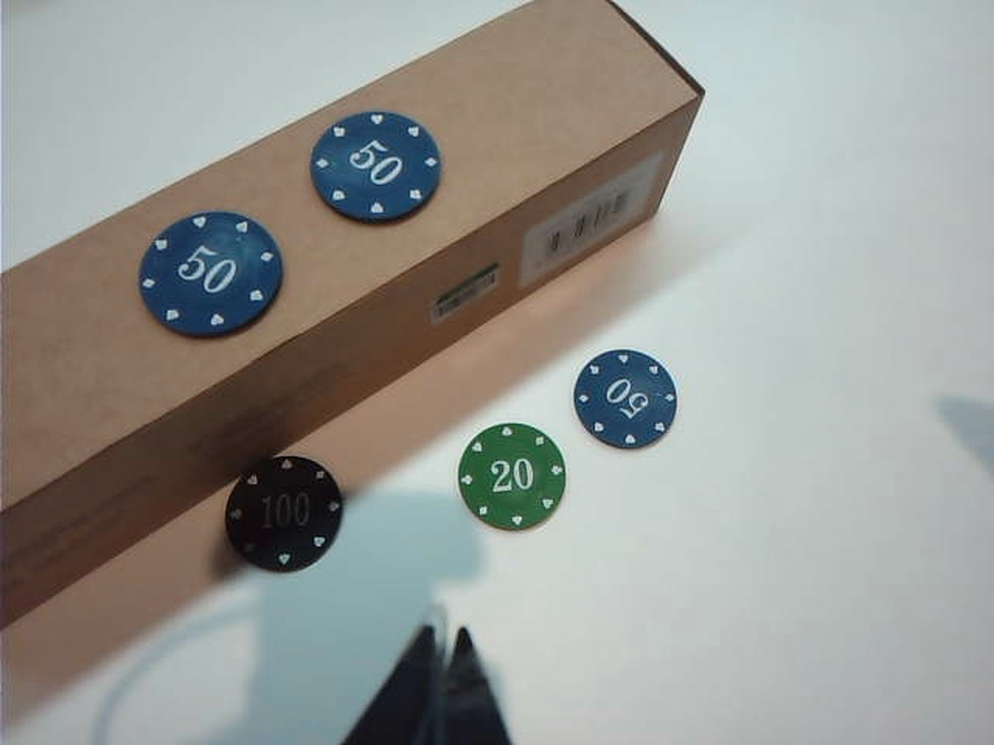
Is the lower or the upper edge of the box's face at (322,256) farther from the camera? the upper edge
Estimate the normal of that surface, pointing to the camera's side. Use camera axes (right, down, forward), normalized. x=0.03, y=-0.34, z=-0.94
